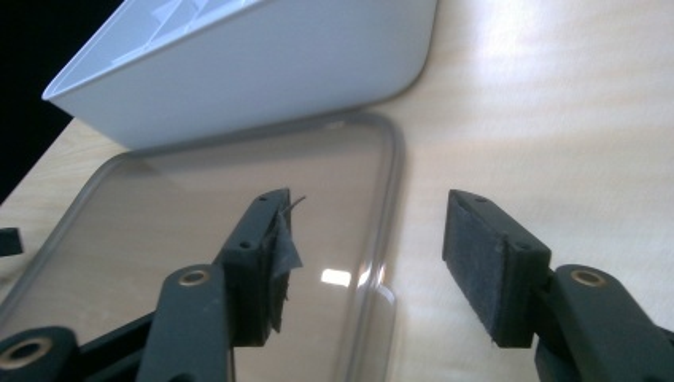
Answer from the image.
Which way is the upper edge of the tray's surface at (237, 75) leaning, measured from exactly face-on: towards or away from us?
towards
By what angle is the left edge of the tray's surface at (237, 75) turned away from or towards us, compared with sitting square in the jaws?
11 degrees away
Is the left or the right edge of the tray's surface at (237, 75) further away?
left
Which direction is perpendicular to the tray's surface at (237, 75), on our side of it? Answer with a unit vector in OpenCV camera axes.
[-0.19, 0.89, -0.41]
